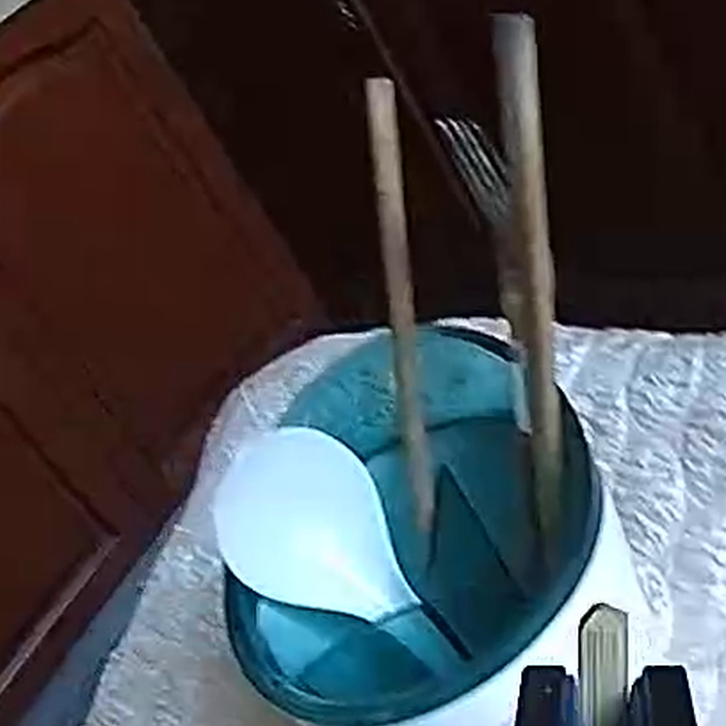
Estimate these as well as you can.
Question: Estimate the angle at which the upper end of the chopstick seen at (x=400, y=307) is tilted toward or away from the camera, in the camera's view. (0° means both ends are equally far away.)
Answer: 6° toward the camera

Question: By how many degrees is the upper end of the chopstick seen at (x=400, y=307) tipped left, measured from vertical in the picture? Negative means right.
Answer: 6

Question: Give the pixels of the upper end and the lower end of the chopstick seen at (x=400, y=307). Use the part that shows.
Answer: (x=380, y=77) and (x=425, y=537)

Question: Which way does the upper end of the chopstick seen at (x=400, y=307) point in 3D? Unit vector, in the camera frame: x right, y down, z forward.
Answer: (-0.11, -0.98, -0.15)

